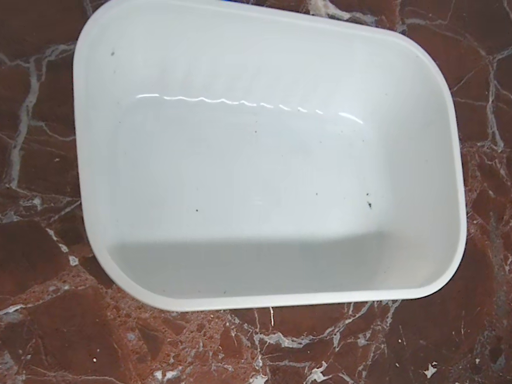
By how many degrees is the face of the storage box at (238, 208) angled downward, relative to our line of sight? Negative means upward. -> -22
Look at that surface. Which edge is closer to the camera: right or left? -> left
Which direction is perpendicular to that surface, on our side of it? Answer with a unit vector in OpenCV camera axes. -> x=0.36, y=-0.39, z=-0.85
